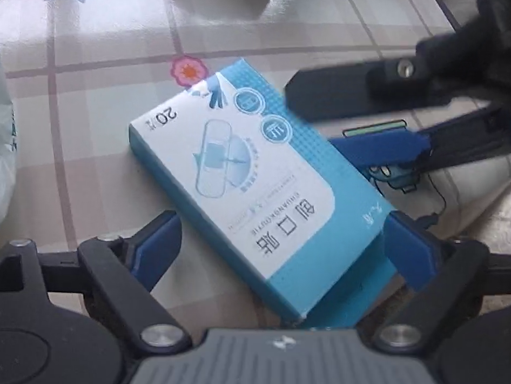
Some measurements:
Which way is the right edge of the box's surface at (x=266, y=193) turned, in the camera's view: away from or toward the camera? Away from the camera.
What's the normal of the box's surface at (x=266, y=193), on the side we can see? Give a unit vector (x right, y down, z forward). x=0.22, y=-0.32, z=-0.92
